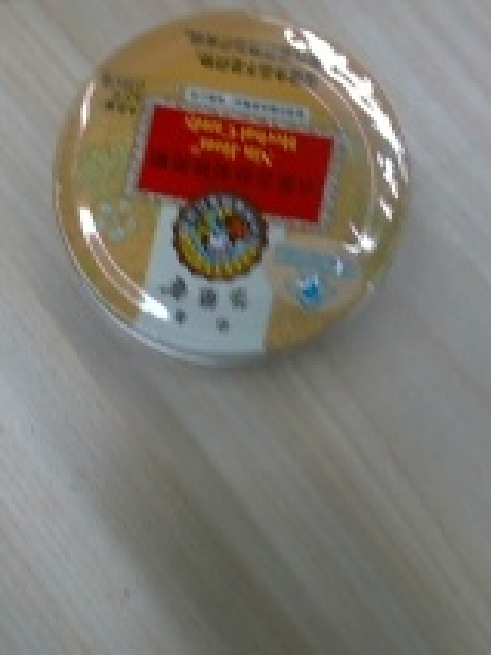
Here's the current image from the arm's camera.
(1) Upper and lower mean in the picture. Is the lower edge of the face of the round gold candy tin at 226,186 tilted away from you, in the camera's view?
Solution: no
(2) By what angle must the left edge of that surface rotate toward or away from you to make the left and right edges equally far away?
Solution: 0°
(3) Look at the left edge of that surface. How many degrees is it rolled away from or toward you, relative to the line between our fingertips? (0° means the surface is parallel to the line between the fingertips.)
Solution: 0°
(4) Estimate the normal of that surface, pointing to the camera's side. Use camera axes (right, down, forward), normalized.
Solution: x=0.03, y=-0.14, z=-0.99
